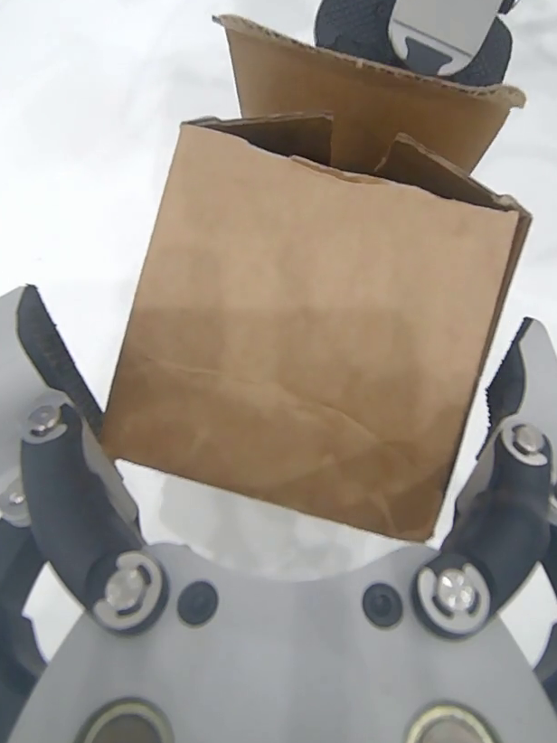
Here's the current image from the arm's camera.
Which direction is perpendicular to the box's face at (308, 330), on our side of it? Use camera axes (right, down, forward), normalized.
x=-0.06, y=0.13, z=-0.99
